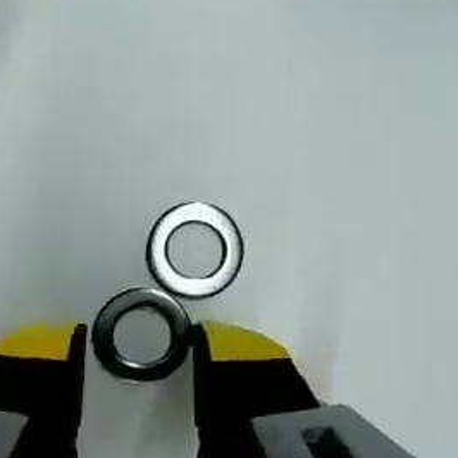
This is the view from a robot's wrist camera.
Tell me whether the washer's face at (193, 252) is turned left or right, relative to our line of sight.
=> right
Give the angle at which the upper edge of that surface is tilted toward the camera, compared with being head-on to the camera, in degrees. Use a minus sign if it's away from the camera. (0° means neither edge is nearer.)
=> -6
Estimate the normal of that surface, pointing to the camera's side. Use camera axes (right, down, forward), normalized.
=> [0.26, -0.16, -0.95]
